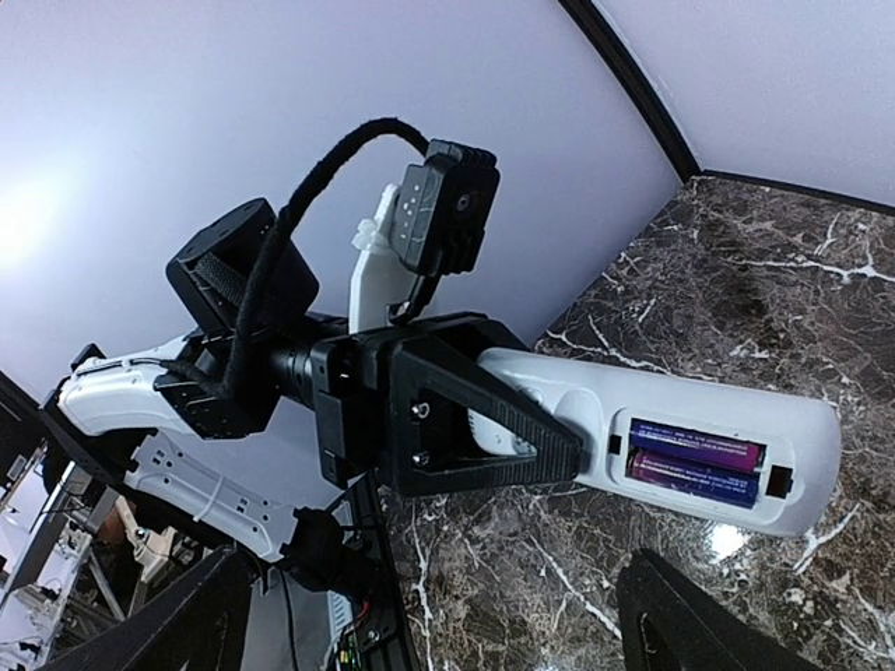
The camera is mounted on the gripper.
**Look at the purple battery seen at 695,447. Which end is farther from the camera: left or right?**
the left end

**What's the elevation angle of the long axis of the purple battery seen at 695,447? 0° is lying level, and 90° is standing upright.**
16°

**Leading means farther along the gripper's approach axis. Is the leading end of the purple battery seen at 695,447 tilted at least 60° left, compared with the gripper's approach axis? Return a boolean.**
false

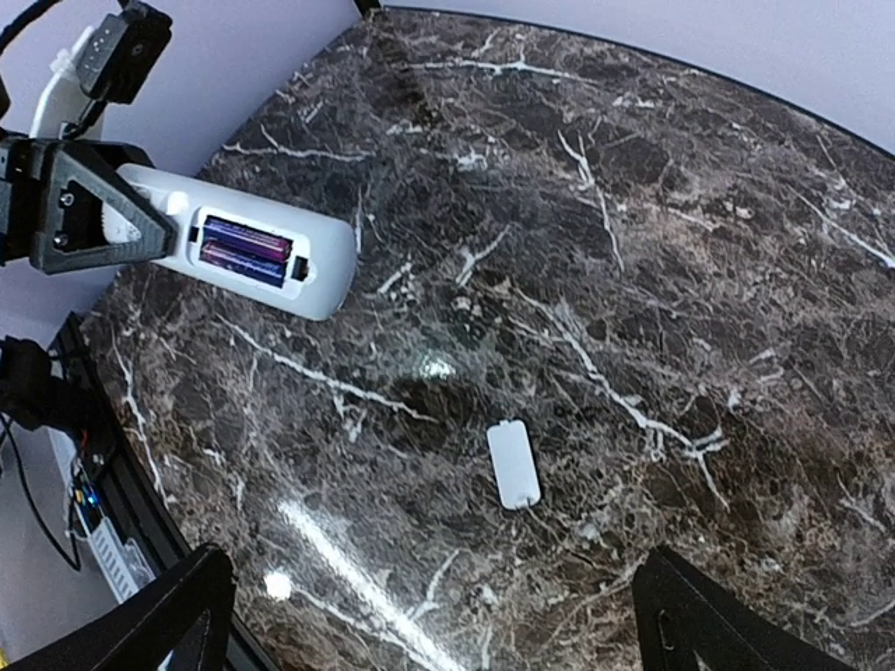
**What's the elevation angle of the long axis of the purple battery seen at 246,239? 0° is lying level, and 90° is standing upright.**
22°

